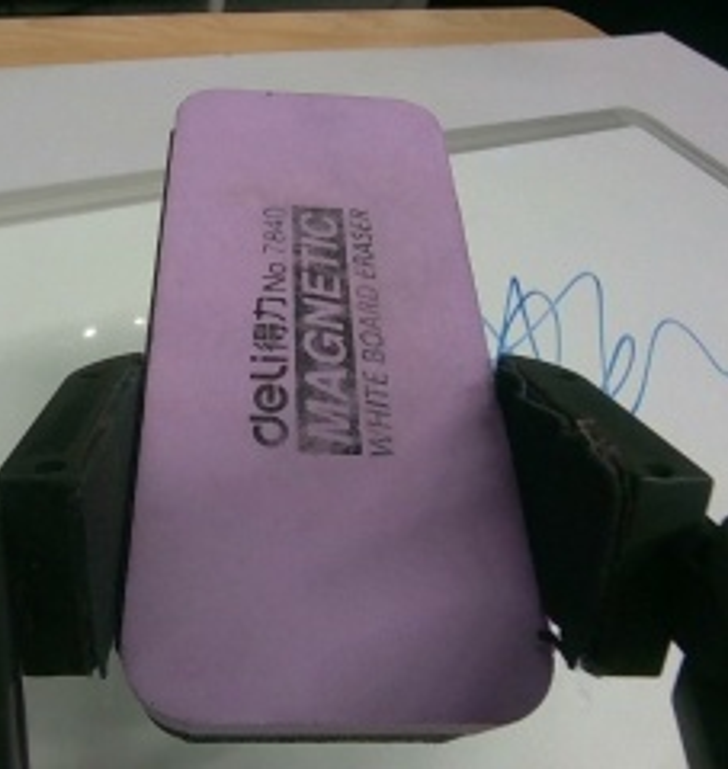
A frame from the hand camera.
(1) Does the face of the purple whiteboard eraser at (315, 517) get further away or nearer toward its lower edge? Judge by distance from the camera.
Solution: nearer
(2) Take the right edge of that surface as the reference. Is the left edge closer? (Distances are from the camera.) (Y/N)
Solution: Y
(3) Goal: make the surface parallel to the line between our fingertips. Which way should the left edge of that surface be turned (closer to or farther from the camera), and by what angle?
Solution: turn it farther from the camera by 5 deg
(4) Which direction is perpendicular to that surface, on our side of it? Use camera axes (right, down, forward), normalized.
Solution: x=0.23, y=-0.44, z=-0.86
